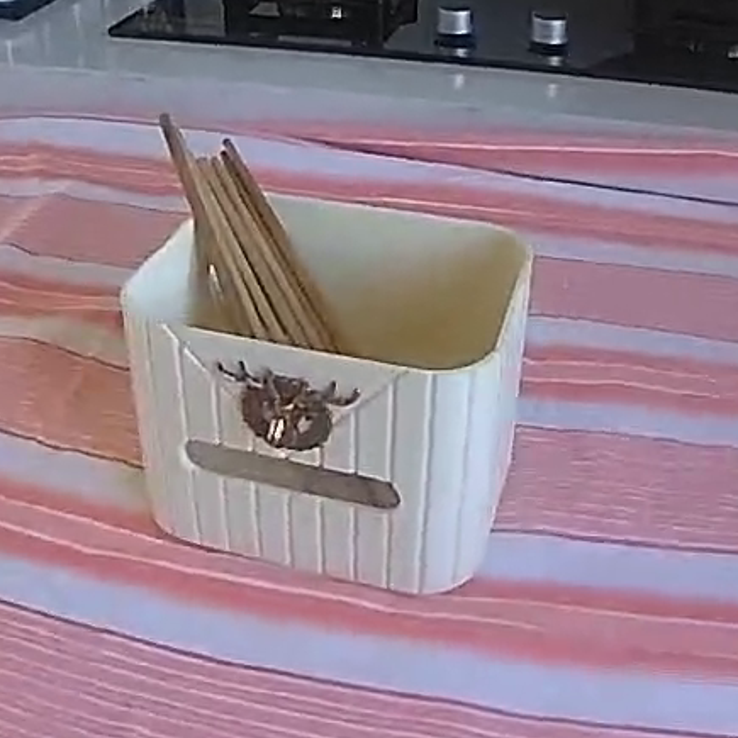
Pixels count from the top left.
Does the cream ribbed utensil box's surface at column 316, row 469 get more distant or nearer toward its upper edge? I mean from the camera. Nearer.
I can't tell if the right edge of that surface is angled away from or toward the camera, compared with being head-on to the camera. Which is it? Toward.
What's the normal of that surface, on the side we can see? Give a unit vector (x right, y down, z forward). (-0.28, 0.56, -0.78)
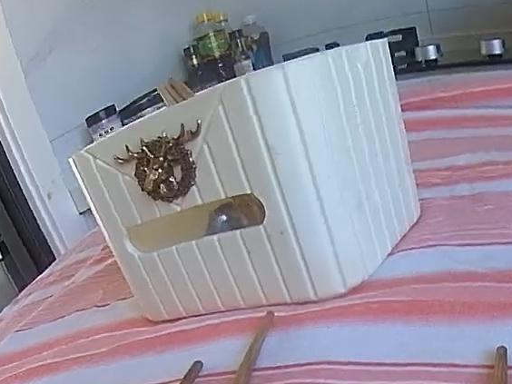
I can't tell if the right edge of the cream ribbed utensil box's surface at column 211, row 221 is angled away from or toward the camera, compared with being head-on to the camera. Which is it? Toward.
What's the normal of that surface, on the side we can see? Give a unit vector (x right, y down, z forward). (-0.49, 0.37, -0.79)
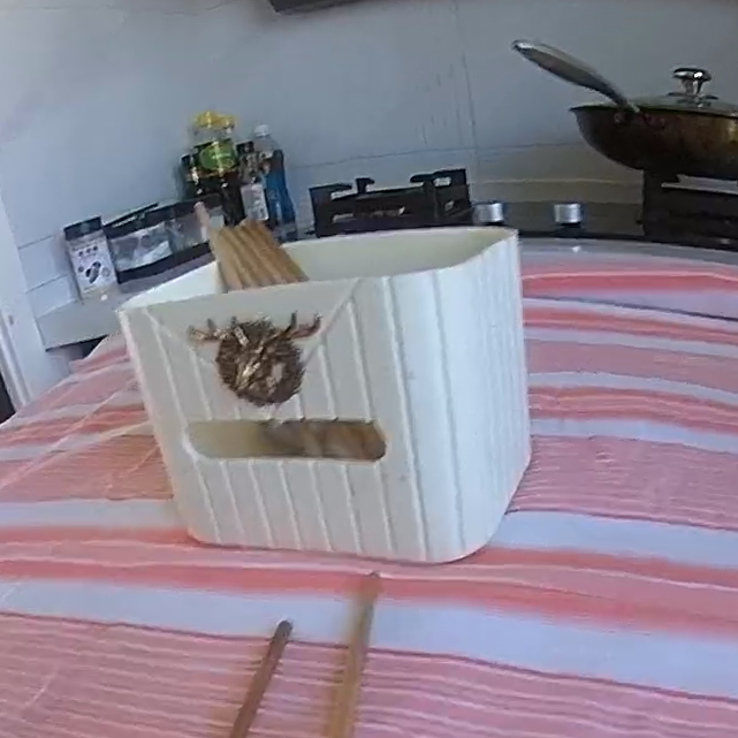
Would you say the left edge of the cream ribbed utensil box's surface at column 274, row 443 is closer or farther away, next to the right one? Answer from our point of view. Farther away.
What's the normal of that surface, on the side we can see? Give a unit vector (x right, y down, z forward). (-0.38, 0.34, -0.86)
